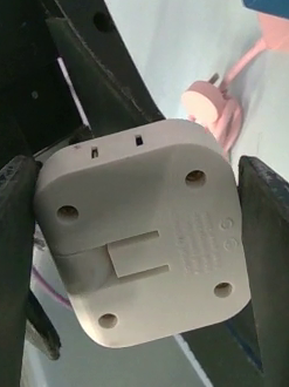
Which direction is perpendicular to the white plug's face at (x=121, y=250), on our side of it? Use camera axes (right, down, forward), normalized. [0.09, 0.49, -0.86]
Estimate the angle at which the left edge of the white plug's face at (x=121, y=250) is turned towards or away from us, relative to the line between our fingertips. Towards by 5 degrees.
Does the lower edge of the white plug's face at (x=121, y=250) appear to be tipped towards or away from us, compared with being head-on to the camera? Away.
